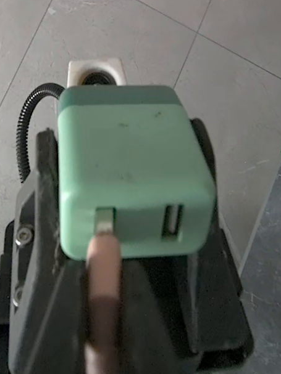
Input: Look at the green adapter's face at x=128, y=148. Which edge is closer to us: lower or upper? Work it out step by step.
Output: Normal (right, down, forward): (0.15, -0.56, -0.81)
Result: The lower edge.
